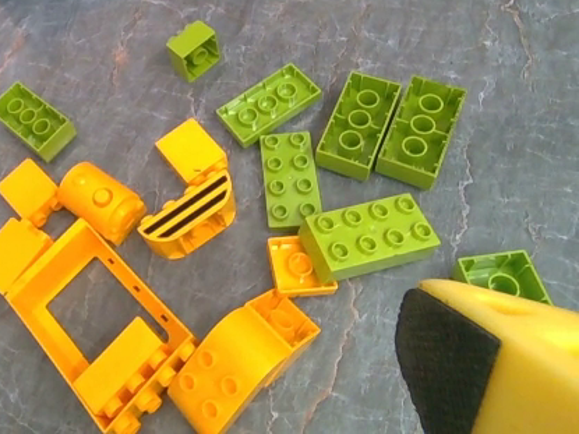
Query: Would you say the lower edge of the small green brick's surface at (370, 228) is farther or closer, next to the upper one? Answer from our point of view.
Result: closer
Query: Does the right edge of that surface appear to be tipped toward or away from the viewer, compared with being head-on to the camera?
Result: away from the viewer
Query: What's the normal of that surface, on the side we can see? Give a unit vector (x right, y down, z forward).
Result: x=0.21, y=-0.45, z=-0.87
